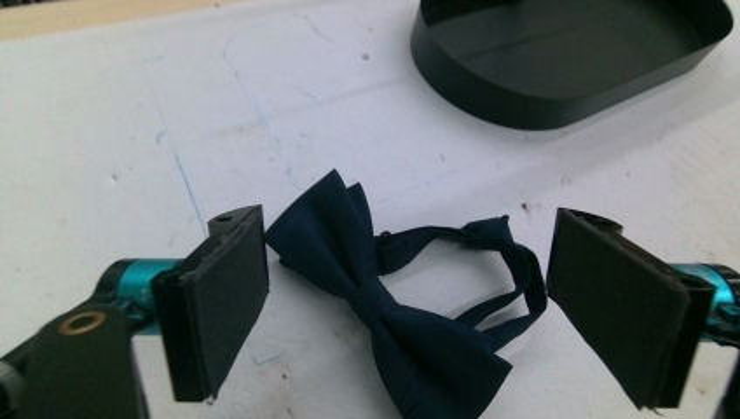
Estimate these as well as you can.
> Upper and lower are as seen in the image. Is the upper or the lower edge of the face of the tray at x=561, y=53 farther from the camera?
Upper.
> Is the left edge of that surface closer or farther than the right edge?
Closer.
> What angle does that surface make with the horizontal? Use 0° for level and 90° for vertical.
0°.
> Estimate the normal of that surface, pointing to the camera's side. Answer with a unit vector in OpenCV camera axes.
(0.13, -0.50, -0.86)
